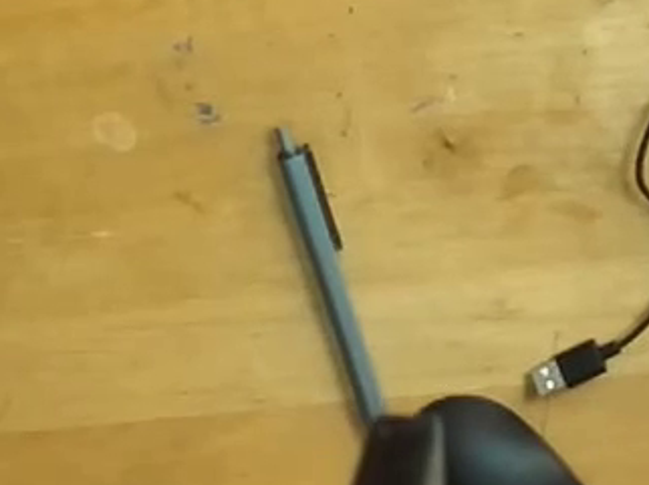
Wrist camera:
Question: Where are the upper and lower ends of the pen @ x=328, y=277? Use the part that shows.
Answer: x=284, y=127 and x=371, y=425

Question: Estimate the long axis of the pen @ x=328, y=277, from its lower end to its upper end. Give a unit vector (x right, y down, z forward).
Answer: x=-0.26, y=-0.93, z=-0.27

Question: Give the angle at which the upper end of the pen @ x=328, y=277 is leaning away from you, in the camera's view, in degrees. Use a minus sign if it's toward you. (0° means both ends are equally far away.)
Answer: -17

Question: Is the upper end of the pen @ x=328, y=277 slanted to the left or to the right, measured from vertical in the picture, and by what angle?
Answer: left by 16°

